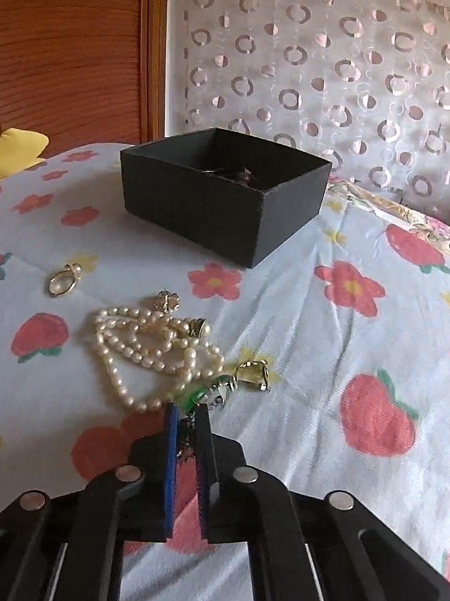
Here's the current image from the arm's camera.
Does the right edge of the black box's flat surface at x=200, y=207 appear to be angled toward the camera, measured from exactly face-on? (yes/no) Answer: Yes
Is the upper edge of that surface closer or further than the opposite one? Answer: Closer
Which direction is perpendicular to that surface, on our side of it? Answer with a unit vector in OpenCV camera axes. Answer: x=-0.59, y=0.52, z=-0.62
